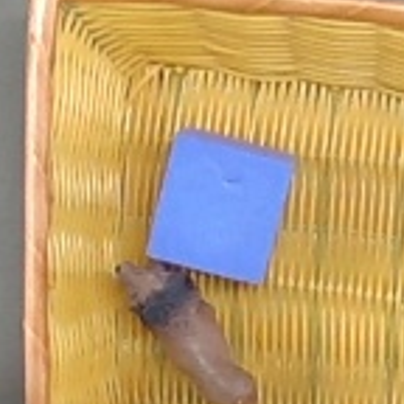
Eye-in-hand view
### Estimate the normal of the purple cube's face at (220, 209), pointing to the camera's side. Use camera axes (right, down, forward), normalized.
(-0.13, 0.00, -0.99)

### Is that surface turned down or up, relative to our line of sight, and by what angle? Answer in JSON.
{"direction": "down", "degrees": 1}

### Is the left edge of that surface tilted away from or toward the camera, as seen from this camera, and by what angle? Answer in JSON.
{"direction": "away", "degrees": 7}

